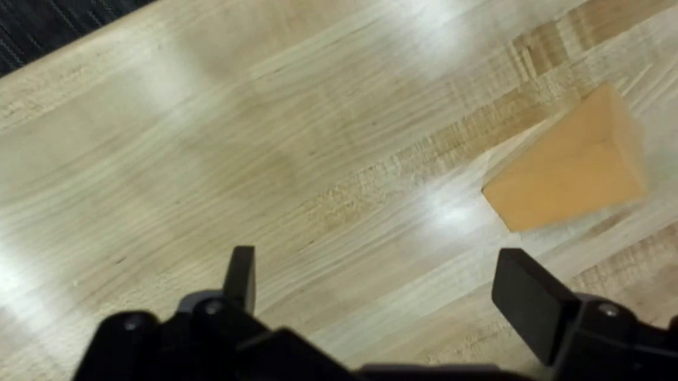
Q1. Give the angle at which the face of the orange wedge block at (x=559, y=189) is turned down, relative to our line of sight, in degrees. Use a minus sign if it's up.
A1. 35

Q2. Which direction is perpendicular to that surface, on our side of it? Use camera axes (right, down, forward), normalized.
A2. [-0.37, 0.57, -0.73]

